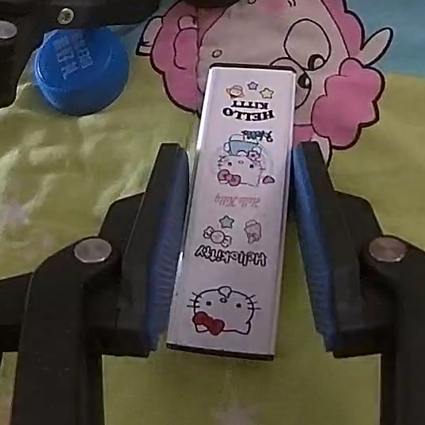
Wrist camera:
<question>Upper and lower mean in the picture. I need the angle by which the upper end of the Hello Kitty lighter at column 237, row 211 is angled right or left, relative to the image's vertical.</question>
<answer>7° right</answer>
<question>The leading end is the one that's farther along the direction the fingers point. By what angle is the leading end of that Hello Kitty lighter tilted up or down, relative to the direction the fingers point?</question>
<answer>39° up</answer>
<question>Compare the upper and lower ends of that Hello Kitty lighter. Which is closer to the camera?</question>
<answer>Lower</answer>
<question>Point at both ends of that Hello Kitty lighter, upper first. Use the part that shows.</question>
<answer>column 253, row 66 and column 219, row 354</answer>
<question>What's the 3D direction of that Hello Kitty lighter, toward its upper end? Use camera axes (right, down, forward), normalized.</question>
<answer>x=0.13, y=-0.96, z=0.24</answer>
